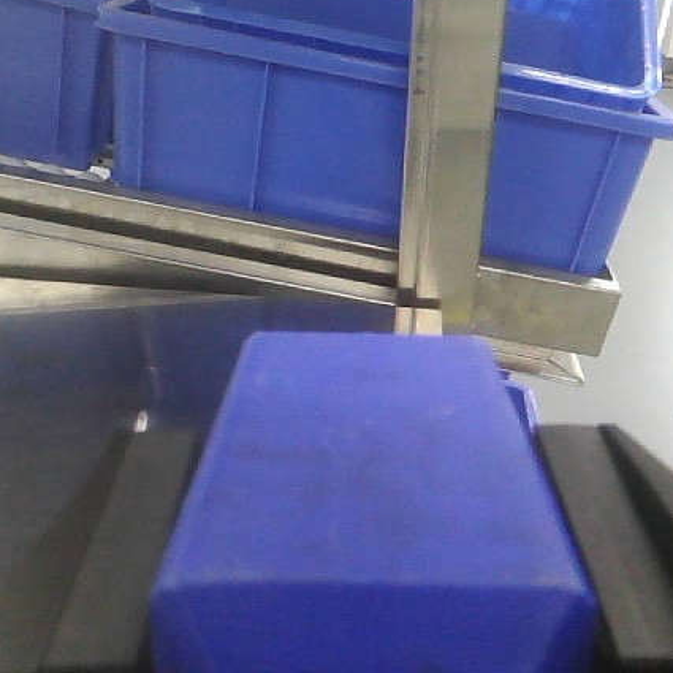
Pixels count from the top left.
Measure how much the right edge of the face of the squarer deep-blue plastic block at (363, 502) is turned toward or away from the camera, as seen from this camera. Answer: 0 deg
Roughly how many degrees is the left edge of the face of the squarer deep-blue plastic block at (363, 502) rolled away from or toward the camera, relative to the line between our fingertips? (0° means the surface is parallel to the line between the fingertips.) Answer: away from the camera by 1 deg
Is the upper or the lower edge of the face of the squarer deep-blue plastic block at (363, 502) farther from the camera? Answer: the upper edge
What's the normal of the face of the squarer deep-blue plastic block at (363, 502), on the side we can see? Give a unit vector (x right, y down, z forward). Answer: x=-0.01, y=-0.93, z=-0.36
